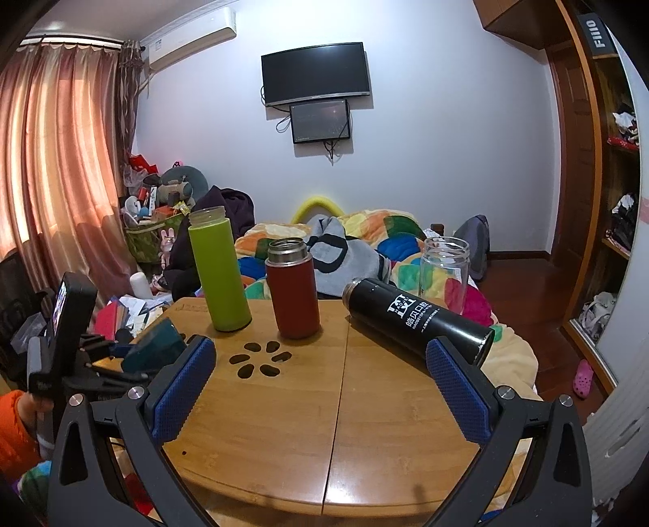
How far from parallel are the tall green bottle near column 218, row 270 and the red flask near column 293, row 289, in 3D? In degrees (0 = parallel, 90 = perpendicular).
2°
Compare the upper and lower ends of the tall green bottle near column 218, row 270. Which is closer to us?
The upper end
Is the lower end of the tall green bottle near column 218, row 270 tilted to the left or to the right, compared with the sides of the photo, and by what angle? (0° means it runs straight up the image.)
To the right by 13°
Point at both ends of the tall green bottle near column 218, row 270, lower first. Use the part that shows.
column 234, row 331 and column 206, row 208
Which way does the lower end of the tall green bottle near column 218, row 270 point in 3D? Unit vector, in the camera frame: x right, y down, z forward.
(0.07, 0.94, 0.34)
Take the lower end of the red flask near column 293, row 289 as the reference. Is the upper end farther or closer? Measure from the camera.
Closer
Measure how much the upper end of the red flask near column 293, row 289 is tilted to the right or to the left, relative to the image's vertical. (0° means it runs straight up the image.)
To the left by 9°
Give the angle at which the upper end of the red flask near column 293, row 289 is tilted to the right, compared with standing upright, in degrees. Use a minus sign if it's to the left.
-1
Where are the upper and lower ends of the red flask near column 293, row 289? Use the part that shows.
column 285, row 238 and column 301, row 339
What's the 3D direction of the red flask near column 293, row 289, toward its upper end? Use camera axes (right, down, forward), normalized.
(-0.10, -0.95, -0.31)
